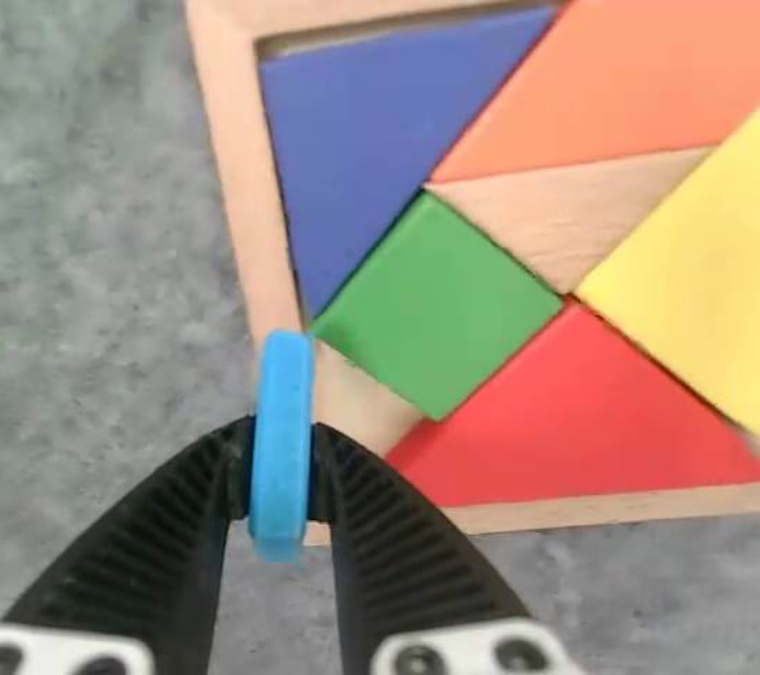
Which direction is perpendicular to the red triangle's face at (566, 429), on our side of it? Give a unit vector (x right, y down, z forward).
(0.09, 0.45, -0.89)
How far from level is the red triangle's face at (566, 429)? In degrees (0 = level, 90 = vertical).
1 degree.
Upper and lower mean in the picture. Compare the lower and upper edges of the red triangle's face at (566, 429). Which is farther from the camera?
The lower edge.
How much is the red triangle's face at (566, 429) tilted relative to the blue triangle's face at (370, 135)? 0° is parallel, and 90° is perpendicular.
2 degrees.
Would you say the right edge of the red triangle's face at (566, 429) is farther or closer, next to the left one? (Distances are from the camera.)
Farther.
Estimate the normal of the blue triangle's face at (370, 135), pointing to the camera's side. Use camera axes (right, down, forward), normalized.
(0.12, 0.47, -0.87)
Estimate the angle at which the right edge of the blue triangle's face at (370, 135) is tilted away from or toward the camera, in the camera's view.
6 degrees away from the camera.
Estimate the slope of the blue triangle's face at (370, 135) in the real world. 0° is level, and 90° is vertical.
1 degree.
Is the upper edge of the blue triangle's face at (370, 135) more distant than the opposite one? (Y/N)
N
